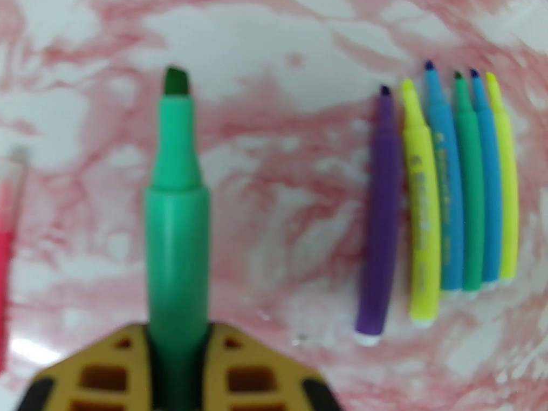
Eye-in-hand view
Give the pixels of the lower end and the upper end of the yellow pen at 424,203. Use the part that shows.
421,327 and 406,79
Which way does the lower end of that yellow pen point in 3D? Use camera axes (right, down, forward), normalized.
[0.07, 1.00, -0.03]
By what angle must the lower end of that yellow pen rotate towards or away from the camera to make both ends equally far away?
0°.
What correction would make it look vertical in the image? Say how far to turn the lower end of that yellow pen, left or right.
Turn it left by 4°.
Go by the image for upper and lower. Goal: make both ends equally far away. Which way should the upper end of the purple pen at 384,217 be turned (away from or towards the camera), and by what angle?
Turn it towards the camera by 2°.
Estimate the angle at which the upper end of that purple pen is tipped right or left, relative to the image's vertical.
Right by 4°.
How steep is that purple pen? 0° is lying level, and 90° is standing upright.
1°.
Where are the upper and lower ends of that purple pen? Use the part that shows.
384,86 and 364,345
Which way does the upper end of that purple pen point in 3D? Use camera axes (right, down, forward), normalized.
[0.08, -1.00, 0.05]
